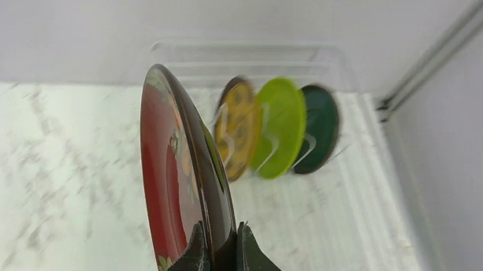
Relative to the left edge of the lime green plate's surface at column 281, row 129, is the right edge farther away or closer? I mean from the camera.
closer

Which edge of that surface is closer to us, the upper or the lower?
lower

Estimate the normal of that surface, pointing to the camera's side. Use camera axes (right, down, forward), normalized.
[-0.87, -0.14, -0.47]

